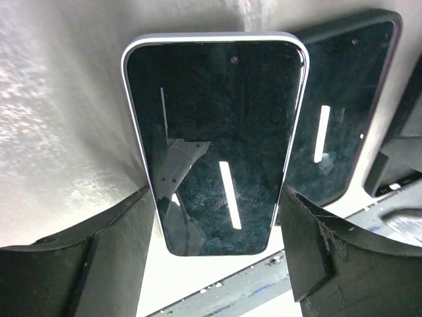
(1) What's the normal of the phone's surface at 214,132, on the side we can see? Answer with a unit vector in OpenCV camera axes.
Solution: [0.02, 0.63, -0.78]
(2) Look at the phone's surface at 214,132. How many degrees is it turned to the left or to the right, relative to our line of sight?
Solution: 2 deg right
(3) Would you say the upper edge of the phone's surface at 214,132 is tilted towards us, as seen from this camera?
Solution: yep
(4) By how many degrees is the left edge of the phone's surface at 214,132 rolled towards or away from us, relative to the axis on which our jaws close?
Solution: 3 deg towards
